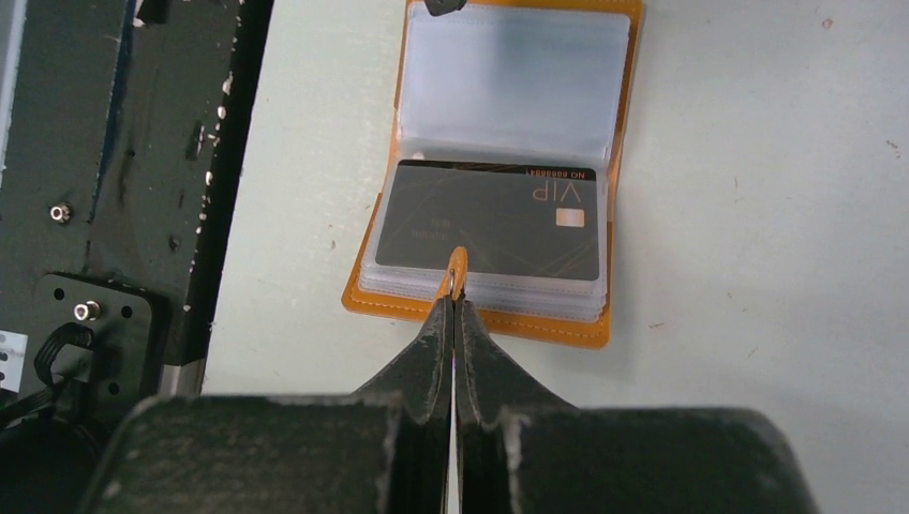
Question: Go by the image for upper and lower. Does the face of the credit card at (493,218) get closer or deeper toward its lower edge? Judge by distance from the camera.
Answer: Closer

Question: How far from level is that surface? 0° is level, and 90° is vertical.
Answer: 30°

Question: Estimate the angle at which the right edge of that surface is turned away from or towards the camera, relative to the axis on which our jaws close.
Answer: Towards the camera by 5°

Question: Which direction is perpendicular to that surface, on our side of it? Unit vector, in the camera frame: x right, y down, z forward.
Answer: x=-0.09, y=-0.48, z=-0.87

